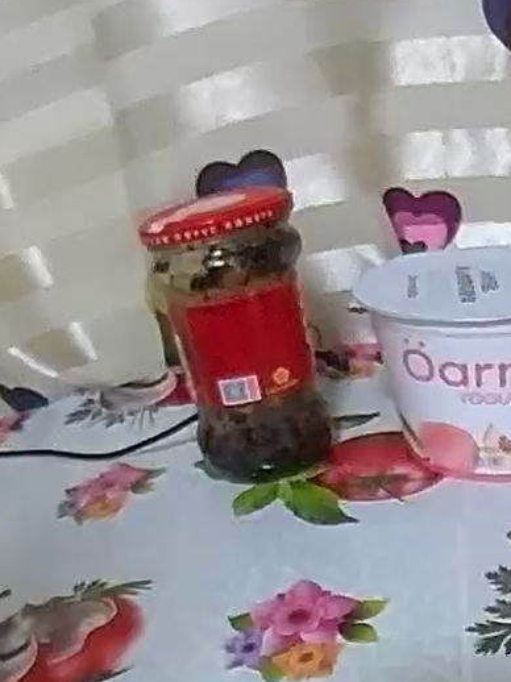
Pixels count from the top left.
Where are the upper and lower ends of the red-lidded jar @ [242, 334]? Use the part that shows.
[220, 191] and [267, 478]
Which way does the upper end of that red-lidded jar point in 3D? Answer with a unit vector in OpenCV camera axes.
[-0.15, -0.93, -0.34]
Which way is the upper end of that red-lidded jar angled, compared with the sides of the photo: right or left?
Left
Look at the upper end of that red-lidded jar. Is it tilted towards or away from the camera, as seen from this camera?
Towards
